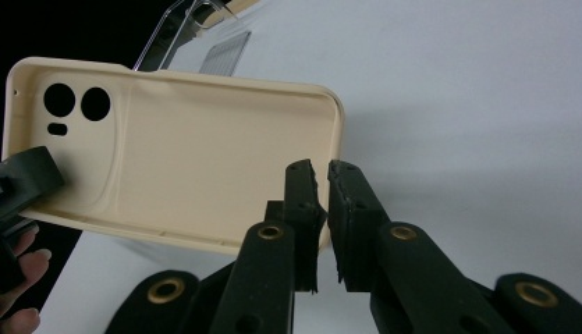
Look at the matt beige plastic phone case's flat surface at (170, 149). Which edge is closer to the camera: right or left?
right
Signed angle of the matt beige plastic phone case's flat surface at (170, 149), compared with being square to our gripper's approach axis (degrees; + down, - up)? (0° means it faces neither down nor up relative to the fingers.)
-16
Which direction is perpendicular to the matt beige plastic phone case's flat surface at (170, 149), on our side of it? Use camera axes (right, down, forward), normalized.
(-0.11, 0.03, -0.99)
